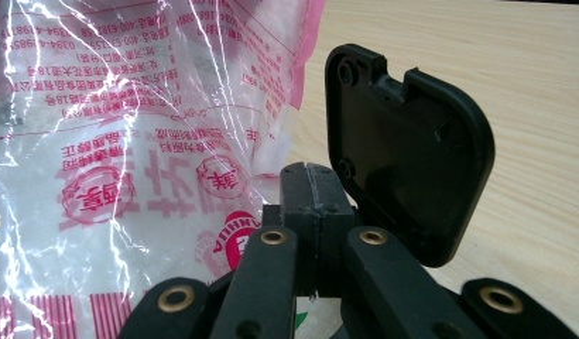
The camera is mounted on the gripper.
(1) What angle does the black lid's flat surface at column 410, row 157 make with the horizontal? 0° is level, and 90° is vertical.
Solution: 82°.
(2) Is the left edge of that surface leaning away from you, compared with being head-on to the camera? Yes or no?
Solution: Yes.
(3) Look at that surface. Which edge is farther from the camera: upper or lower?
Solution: Lower.
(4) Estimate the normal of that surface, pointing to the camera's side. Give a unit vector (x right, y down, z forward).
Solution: [-0.88, 0.39, -0.27]
